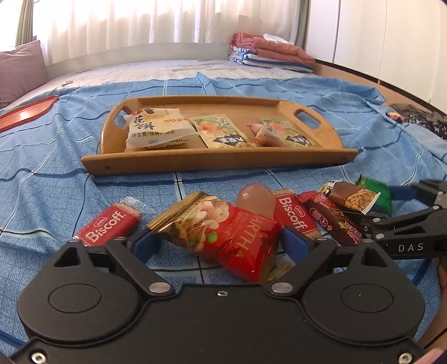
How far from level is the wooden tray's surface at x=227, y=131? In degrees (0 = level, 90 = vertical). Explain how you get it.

Normal (right, down, forward): (0.08, -0.81, -0.58)
Up: (0.08, -0.79, -0.61)
Result: 2°.

